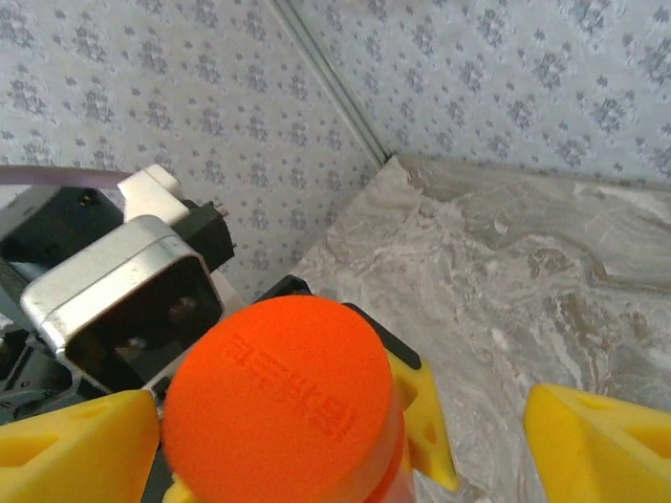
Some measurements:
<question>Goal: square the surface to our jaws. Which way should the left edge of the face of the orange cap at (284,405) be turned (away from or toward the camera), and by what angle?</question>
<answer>turn it 2 degrees toward the camera</answer>
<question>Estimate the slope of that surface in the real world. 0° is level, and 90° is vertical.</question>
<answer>30 degrees</answer>
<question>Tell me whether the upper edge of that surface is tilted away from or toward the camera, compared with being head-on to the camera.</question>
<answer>away from the camera</answer>
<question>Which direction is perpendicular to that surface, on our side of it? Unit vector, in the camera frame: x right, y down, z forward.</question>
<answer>(-0.06, -0.63, -0.77)</answer>
